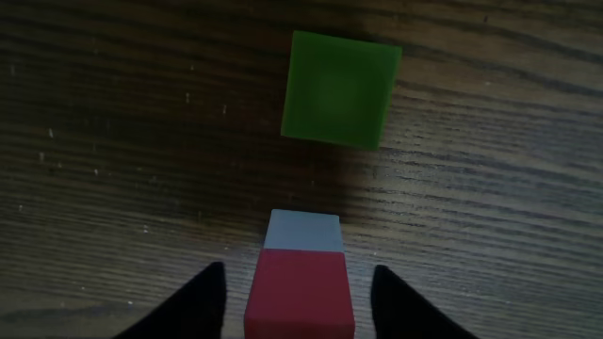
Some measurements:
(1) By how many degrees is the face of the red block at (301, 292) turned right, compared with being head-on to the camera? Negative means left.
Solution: 8
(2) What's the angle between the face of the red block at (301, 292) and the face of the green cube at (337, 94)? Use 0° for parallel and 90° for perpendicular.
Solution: 88°
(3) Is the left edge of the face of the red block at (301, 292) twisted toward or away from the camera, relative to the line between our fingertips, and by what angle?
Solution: Toward the camera by 6°
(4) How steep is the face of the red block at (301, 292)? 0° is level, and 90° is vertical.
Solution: 88°
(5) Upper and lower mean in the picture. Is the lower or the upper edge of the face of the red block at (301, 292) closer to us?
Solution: The lower edge
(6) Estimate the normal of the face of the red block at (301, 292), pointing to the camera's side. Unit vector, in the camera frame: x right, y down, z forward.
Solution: [0.10, -0.92, -0.39]
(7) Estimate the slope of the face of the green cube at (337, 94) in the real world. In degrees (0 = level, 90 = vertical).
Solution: 1°
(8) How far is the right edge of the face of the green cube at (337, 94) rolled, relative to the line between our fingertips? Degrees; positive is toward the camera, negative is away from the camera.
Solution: 0
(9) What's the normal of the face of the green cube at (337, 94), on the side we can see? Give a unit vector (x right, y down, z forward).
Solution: [-0.04, 0.35, -0.94]
